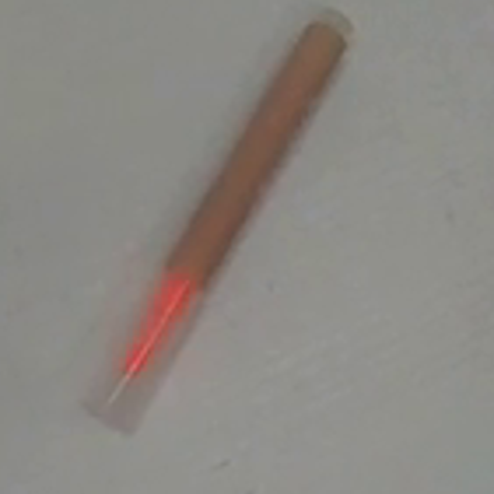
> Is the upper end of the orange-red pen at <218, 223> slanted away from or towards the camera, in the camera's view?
away
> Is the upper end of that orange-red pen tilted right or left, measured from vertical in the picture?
right
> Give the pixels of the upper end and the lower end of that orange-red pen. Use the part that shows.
<337, 13> and <105, 421>
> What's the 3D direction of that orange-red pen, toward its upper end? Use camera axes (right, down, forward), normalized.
(0.47, -0.83, 0.31)
